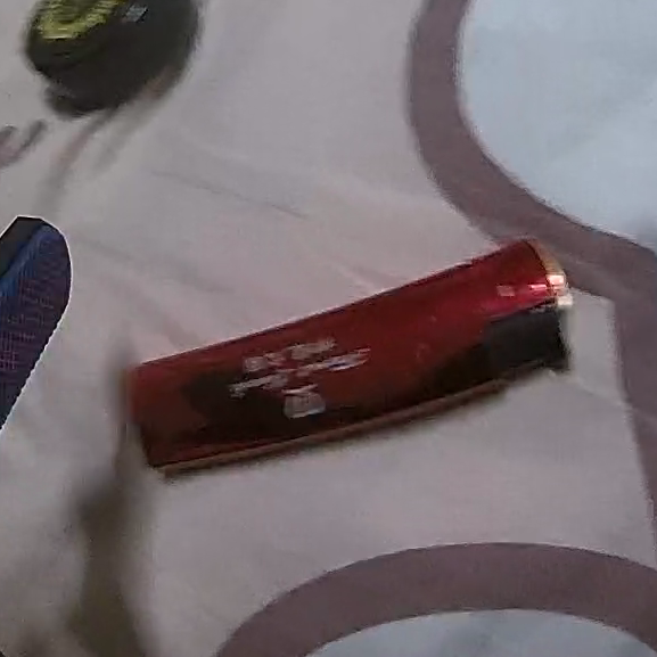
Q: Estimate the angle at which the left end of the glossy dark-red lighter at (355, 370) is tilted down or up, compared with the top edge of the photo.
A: 18° down.
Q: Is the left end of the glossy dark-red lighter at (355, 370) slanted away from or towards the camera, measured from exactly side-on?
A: Away from the camera.
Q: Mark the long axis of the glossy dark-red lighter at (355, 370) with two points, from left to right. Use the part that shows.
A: (132, 429) and (570, 287)
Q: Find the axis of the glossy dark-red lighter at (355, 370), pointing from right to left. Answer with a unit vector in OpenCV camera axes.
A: [-0.90, 0.32, 0.29]
